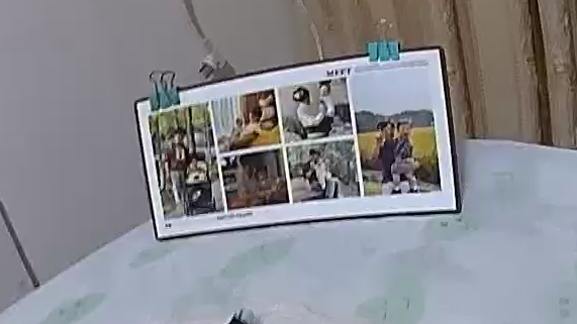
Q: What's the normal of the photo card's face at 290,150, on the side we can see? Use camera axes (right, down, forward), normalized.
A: (-0.34, 0.04, -0.94)
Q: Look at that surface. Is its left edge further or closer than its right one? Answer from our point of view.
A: Further
